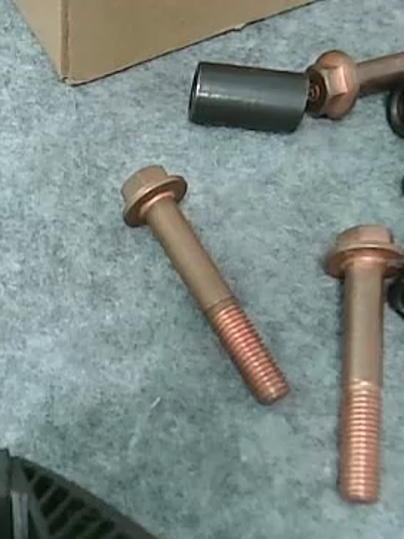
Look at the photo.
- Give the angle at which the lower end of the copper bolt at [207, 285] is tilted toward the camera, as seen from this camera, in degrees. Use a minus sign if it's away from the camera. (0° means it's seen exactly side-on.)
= 17
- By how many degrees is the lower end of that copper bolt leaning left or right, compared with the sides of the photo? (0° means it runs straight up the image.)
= right by 32 deg
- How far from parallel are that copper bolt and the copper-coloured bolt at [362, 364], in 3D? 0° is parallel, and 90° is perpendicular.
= 36 deg
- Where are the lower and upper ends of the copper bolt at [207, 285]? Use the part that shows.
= [279, 399] and [136, 172]
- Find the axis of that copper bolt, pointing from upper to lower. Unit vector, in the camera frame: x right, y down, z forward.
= [0.51, 0.81, -0.30]
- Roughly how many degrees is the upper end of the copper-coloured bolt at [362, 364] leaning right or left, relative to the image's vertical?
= right by 2 deg
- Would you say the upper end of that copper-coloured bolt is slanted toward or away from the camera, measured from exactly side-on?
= away
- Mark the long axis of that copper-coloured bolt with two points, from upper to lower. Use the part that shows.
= [367, 226] and [358, 503]
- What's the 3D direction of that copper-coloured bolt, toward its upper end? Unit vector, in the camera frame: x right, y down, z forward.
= [0.09, -0.89, 0.45]
